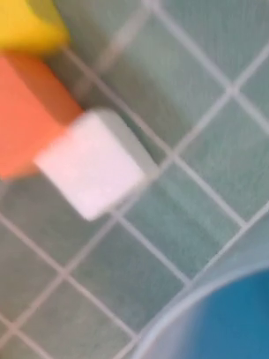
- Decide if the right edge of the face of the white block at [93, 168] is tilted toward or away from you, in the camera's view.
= Toward.
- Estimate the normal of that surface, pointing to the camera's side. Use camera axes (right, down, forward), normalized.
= (-0.11, 0.20, -0.97)
